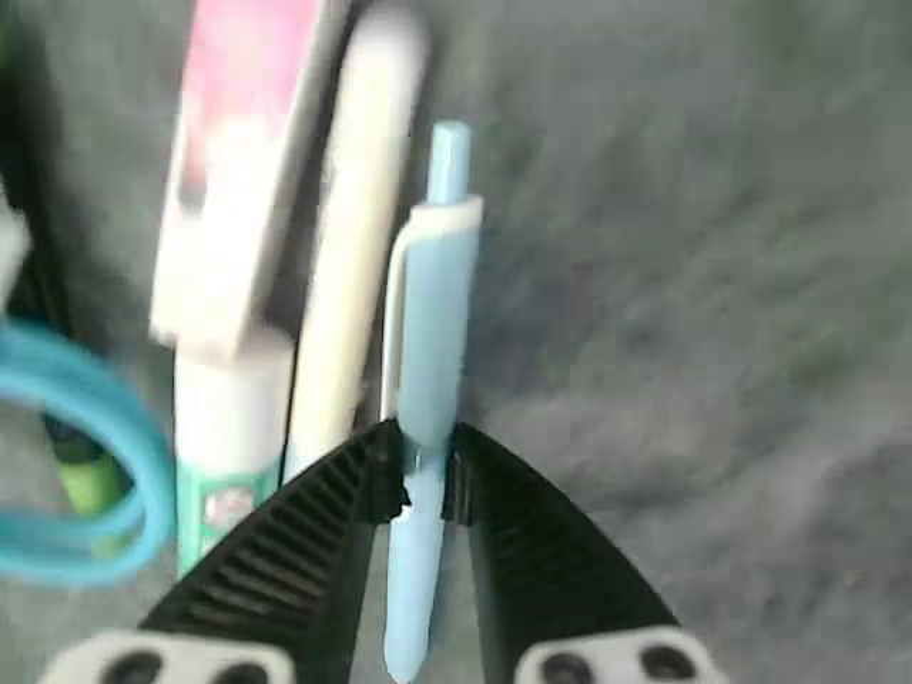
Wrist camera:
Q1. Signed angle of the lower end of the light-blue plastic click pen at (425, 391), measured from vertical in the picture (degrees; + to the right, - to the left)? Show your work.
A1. Ends: lower (402, 683); upper (446, 119)
Result: -5

